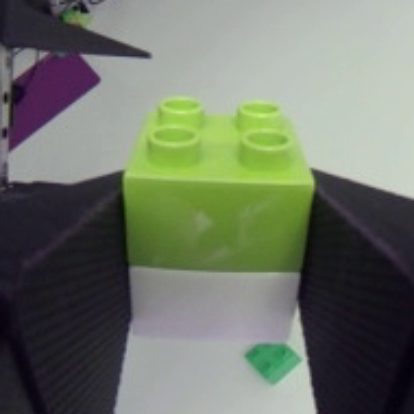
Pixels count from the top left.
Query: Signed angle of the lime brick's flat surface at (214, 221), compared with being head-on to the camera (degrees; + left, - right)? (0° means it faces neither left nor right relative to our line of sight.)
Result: 1
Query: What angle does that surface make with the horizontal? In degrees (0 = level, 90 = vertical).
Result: 69°
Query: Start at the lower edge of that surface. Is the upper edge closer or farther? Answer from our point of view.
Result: closer
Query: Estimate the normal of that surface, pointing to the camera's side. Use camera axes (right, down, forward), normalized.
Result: x=-0.03, y=0.49, z=-0.87
